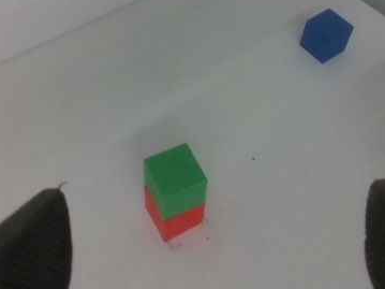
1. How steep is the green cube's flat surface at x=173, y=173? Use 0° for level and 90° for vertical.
2 degrees.
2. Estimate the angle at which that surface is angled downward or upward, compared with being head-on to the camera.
29 degrees up.
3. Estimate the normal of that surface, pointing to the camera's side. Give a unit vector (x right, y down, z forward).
x=0.03, y=-0.53, z=-0.85
